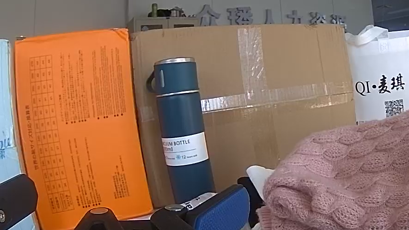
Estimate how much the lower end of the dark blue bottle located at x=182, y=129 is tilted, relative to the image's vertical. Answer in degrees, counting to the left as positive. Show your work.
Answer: Ends: lower x=196, y=199; upper x=173, y=58
Result: -9
